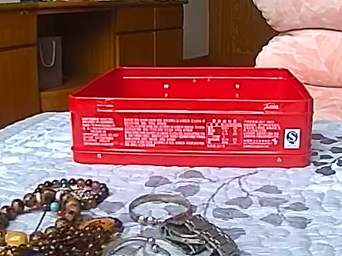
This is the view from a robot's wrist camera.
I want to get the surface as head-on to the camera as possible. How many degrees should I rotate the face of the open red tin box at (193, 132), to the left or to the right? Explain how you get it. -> Normal (right, down, forward): [-0.12, 0.24, -0.96]
Result: turn it 4° to the right
